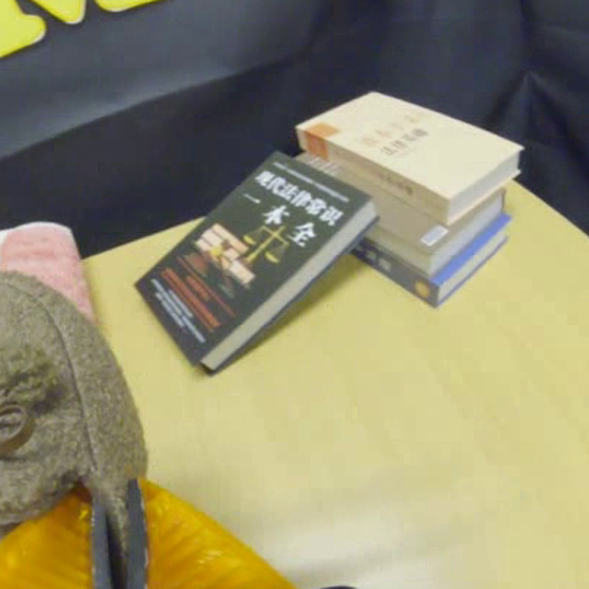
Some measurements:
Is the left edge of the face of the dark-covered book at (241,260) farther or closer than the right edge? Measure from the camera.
farther
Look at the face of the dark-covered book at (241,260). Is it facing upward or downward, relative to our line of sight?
up
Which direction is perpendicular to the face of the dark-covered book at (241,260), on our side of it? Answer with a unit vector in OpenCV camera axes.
(-0.36, -0.44, -0.82)
